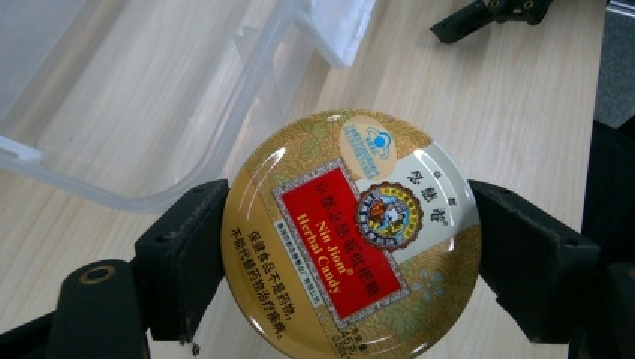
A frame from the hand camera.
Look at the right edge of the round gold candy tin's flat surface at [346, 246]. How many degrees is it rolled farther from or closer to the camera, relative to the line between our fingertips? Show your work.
Normal (right, down, forward): (-0.04, -0.08, -1.00)
Line between the fingertips: (1.00, 0.00, 0.00)
Result: Closer by 3 degrees.
